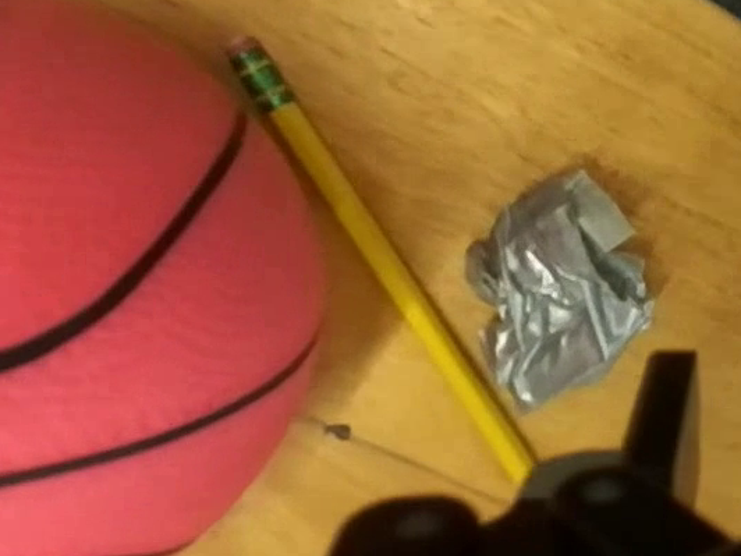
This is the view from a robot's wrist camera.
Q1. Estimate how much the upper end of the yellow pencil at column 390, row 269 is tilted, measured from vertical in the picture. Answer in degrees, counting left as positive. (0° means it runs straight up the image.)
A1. 34

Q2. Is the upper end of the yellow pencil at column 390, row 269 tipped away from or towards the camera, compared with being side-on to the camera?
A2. towards the camera

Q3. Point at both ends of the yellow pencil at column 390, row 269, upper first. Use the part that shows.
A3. column 235, row 43 and column 532, row 476

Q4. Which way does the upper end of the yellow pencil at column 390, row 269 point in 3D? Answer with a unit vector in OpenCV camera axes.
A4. (-0.54, -0.83, -0.15)

